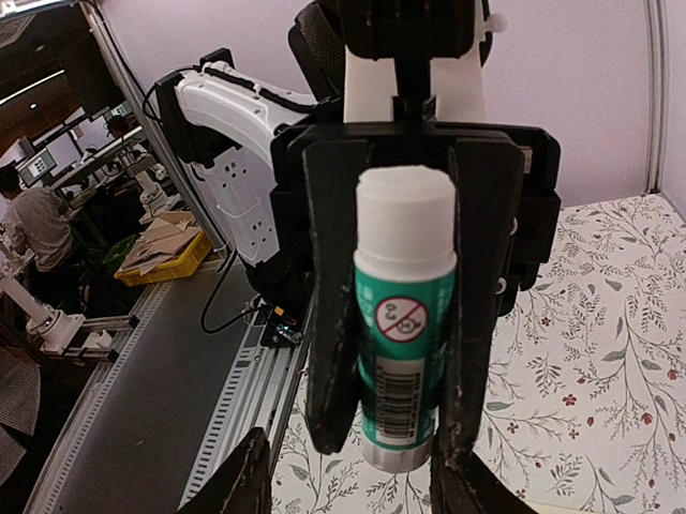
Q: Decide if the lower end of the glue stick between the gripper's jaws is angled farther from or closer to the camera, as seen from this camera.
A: farther
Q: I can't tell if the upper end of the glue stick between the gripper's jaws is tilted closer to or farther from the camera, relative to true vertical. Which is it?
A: farther
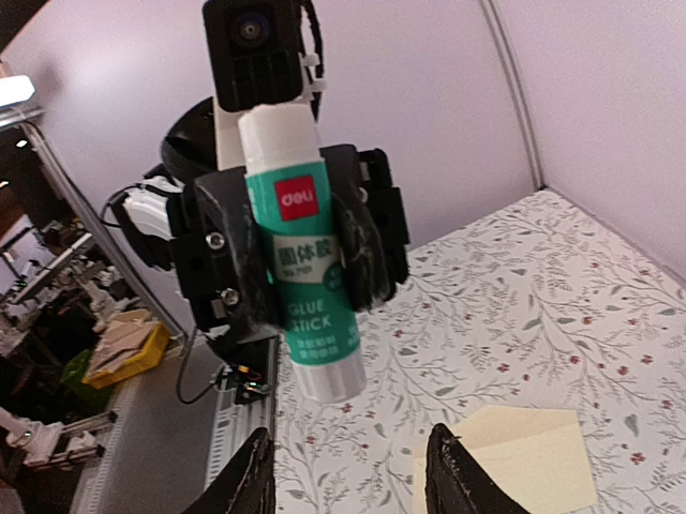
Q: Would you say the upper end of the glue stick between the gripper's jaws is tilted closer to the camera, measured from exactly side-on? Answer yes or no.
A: yes
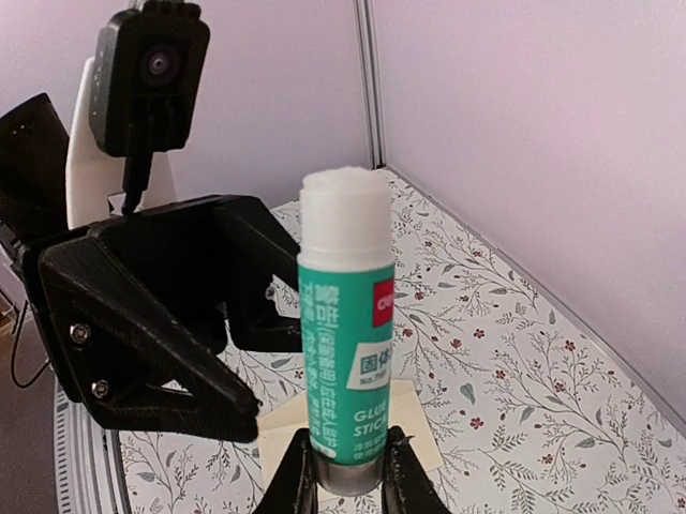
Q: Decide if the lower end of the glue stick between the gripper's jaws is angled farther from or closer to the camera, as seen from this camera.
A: farther
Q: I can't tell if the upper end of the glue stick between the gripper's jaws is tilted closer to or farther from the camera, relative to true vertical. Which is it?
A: farther
